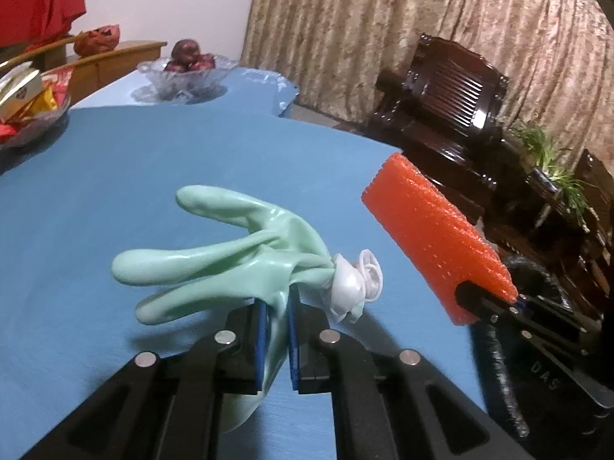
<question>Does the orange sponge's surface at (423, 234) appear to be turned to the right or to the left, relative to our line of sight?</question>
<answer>Left.</answer>
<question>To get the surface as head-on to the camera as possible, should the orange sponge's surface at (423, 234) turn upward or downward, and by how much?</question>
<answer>Turn it 23° up.</answer>
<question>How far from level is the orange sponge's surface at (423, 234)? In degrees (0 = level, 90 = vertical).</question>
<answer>85°.</answer>
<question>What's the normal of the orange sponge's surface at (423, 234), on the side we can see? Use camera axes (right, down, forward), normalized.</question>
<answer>(-0.61, 0.36, -0.70)</answer>
